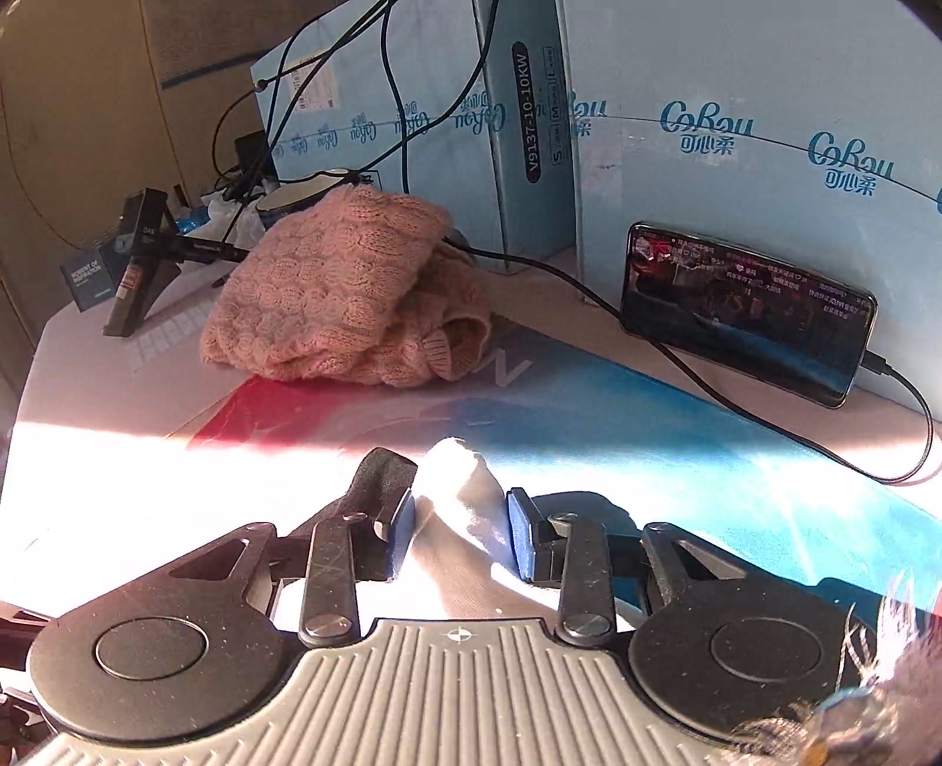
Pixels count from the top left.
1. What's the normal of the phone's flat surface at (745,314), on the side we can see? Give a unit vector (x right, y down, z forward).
(-0.65, 0.38, -0.66)
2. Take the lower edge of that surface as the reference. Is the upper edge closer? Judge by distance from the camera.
Yes
